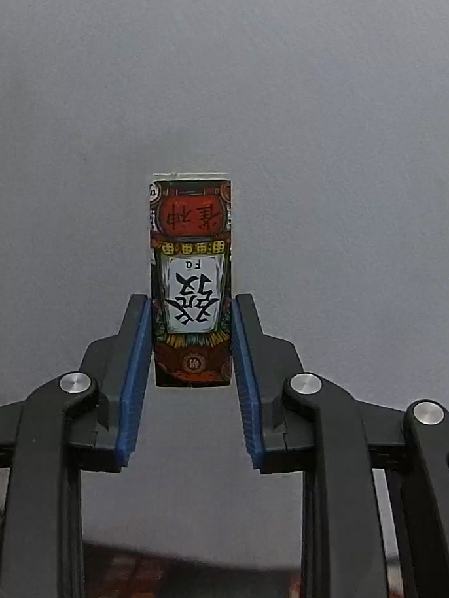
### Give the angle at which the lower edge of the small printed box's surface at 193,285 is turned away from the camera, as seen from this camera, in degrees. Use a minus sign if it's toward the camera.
15

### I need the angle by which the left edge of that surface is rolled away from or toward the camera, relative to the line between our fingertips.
4 degrees toward the camera

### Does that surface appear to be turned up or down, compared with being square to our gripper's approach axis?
Up

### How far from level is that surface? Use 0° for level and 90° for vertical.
9 degrees

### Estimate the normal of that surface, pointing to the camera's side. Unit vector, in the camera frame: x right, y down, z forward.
[0.15, 0.29, -0.95]

